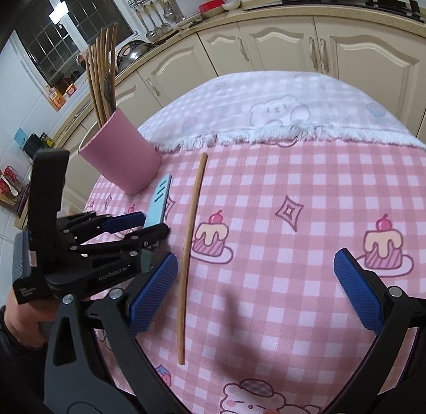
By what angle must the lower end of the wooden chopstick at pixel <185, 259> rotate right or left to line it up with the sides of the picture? turn it 6° right
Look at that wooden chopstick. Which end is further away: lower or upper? the upper end
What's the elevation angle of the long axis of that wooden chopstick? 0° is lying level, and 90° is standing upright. 0°
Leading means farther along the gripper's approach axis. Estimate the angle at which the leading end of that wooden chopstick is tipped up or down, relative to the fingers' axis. 45° up
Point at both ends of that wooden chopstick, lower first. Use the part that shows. <180, 364> and <204, 152>
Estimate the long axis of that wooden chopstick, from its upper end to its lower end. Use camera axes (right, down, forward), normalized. x=-0.12, y=0.89, z=-0.43
